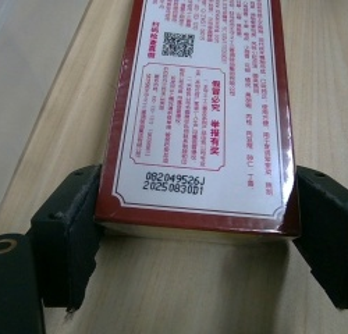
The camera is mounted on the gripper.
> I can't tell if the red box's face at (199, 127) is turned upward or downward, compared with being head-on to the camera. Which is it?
Up
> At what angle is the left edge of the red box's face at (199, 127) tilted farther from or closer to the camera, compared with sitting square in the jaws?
1° closer
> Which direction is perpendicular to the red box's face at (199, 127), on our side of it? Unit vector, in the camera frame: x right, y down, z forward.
x=0.04, y=-0.38, z=-0.92
